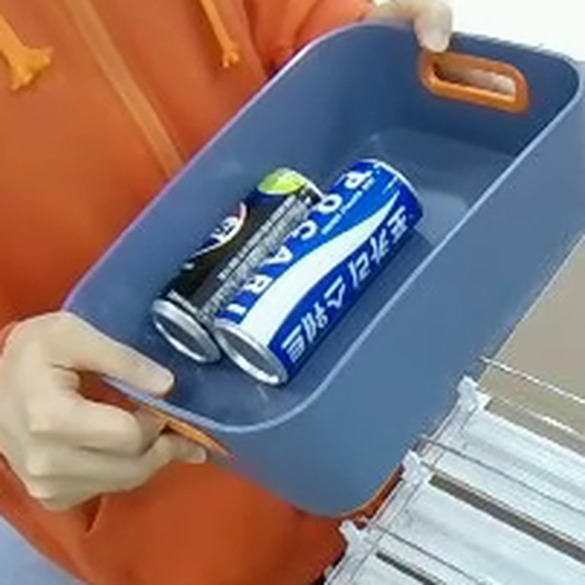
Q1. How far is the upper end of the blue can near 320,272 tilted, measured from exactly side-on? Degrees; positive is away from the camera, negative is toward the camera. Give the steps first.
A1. Ends: upper 402,177; lower 241,368
Axis, lower to upper (right, down, forward): x=0.59, y=-0.71, z=0.38
Result: 24

